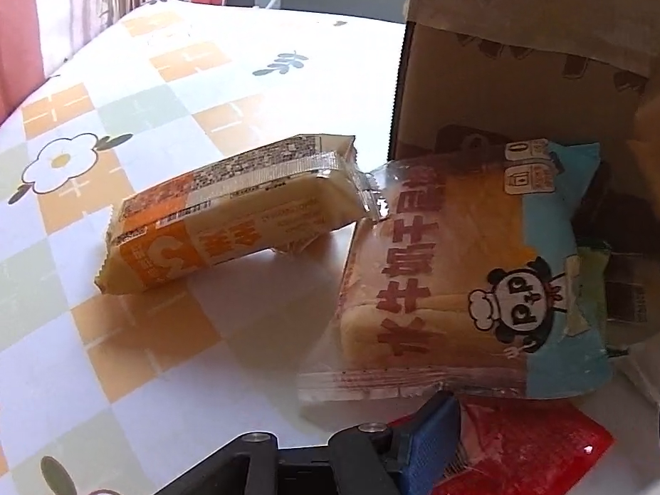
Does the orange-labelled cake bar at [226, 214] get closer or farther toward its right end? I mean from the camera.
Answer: closer
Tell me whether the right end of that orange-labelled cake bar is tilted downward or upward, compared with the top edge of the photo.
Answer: upward
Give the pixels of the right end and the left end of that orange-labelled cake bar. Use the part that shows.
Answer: [369, 170] and [89, 265]
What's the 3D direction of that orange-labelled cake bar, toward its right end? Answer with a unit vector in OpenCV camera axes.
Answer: (0.96, -0.27, -0.10)
